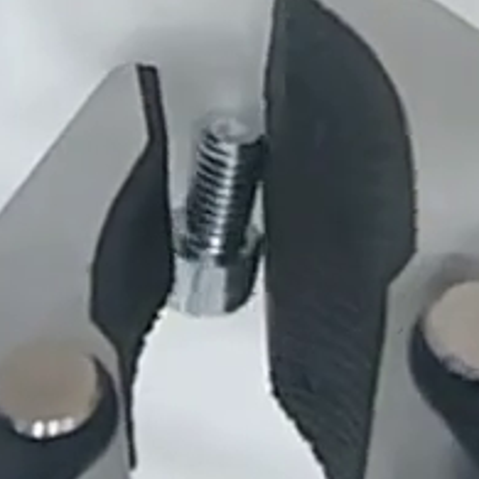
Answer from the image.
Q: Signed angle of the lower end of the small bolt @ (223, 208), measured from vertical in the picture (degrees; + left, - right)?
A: 4
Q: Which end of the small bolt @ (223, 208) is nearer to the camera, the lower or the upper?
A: upper
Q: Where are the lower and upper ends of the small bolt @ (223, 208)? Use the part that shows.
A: (216, 316) and (231, 103)
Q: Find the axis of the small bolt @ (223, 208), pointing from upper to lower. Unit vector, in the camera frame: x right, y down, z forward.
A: (-0.06, 0.91, 0.41)
